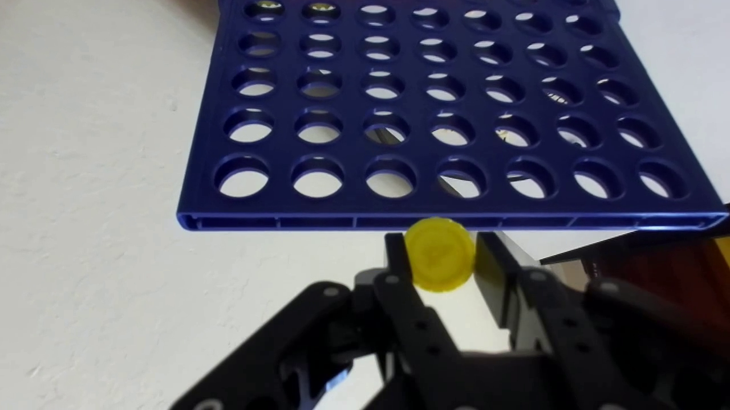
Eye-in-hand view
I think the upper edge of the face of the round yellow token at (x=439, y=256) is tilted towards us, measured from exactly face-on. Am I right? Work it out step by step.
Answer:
Normal (right, down, forward): (0.06, -0.35, -0.93)
Result: No
